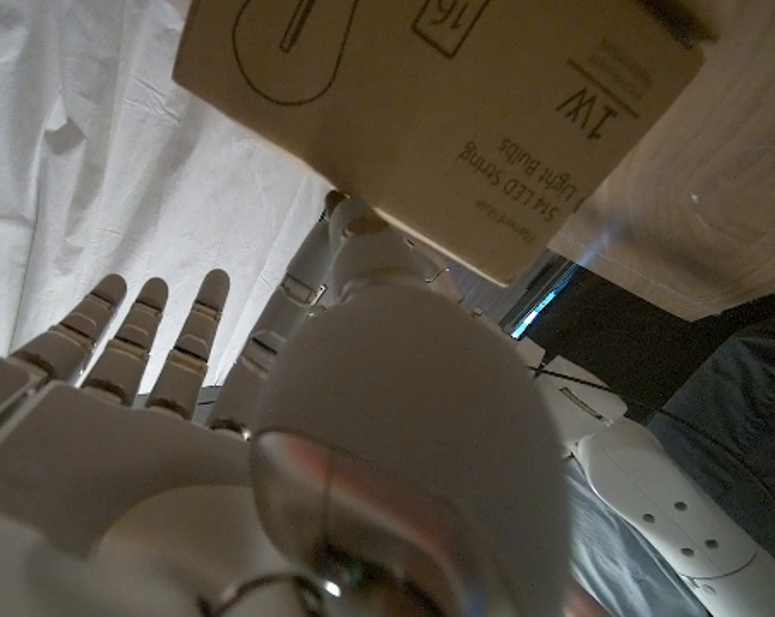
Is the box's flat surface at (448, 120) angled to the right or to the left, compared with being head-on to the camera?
right
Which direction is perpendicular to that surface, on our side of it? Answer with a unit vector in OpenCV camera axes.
[0.37, 0.47, -0.80]
